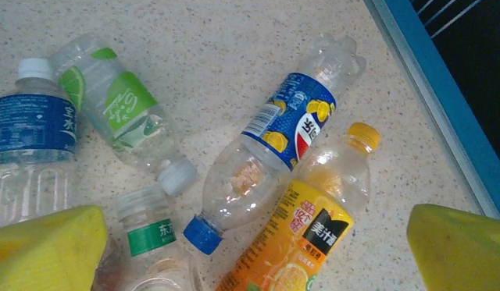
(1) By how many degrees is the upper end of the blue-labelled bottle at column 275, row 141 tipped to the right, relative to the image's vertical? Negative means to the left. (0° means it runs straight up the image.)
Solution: 38
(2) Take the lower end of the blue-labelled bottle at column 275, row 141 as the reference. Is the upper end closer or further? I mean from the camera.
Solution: further
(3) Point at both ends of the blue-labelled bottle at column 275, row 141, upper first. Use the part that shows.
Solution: column 354, row 40 and column 194, row 244
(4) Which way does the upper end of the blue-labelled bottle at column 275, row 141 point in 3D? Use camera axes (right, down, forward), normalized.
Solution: (0.62, -0.77, 0.14)
